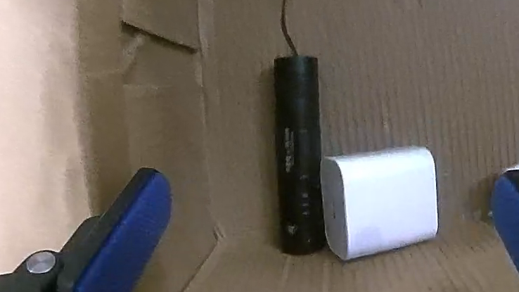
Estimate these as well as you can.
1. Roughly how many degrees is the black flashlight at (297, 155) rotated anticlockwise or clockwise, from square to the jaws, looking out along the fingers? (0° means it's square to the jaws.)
anticlockwise by 4°
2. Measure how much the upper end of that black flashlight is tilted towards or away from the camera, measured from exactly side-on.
towards the camera by 5°
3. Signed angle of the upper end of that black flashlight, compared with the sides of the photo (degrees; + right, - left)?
-3
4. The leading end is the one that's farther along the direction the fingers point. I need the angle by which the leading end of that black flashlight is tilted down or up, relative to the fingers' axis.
up by 66°
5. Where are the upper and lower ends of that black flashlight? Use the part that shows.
(292, 56) and (303, 255)
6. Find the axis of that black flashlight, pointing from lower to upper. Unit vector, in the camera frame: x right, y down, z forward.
x=-0.05, y=-1.00, z=-0.05
